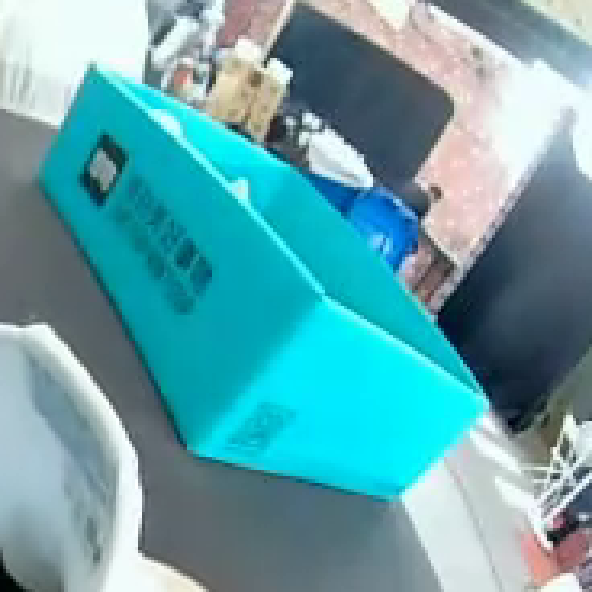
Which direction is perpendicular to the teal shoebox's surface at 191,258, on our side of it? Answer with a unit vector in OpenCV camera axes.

(-0.59, -0.27, -0.76)

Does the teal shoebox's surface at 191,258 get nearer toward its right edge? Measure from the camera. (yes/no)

Yes

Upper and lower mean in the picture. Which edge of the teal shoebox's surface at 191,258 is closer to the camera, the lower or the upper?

Lower

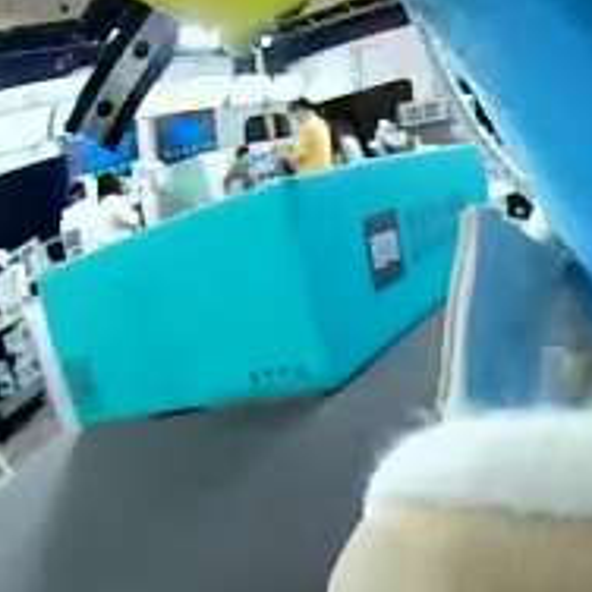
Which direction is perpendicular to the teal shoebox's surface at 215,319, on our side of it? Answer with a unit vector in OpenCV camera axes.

(-0.52, 0.29, -0.80)

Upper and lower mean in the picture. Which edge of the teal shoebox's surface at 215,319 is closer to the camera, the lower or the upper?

Upper

